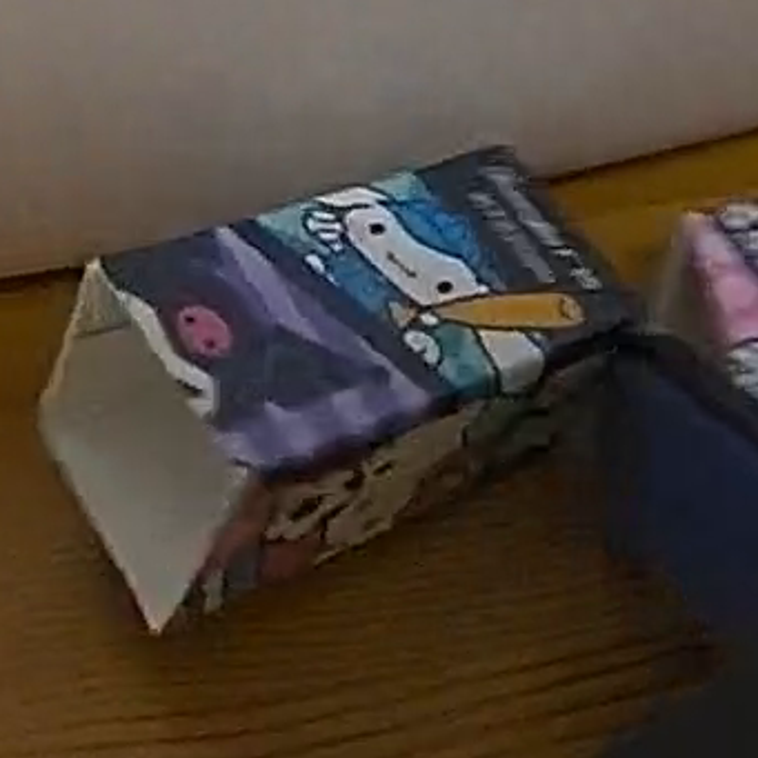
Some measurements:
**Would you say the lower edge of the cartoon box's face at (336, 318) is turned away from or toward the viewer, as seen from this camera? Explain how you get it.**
Normal (right, down, forward): (0.24, -0.64, -0.73)
Result: toward the viewer

